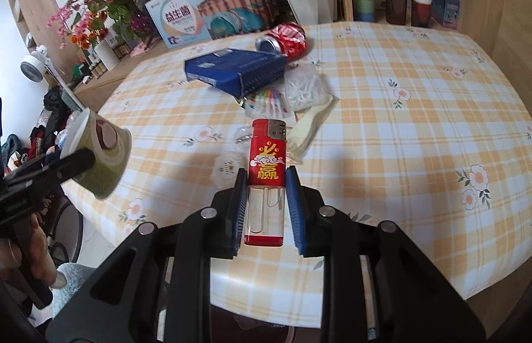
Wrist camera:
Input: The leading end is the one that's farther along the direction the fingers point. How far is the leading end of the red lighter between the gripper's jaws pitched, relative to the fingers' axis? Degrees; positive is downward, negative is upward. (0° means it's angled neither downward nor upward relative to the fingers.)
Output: -46
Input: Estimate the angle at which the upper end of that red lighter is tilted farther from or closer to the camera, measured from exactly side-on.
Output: 14 degrees farther.
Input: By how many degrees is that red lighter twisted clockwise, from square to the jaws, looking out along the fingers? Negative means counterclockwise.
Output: 5
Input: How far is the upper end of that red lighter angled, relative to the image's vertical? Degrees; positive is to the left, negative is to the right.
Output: -4
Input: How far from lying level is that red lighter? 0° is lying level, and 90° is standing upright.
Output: 11 degrees.
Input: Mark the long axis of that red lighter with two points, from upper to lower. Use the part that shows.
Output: (271, 119) and (262, 246)
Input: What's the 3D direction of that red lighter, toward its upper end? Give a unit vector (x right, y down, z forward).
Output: x=0.07, y=-0.96, z=0.28
